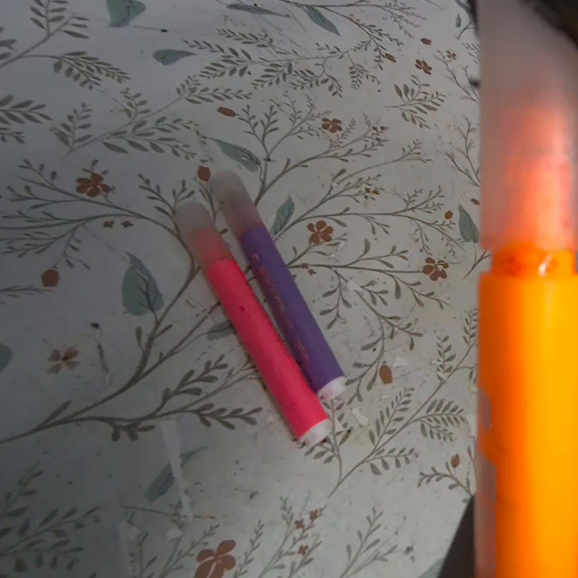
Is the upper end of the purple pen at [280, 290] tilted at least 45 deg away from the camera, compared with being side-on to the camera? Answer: no
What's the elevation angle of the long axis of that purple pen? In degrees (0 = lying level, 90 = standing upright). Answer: 0 deg
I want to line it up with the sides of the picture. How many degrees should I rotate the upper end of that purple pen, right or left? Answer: turn it 27 deg right
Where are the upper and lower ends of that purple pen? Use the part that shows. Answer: [220, 172] and [336, 398]
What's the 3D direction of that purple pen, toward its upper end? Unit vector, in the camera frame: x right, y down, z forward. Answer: [-0.41, -0.82, 0.40]
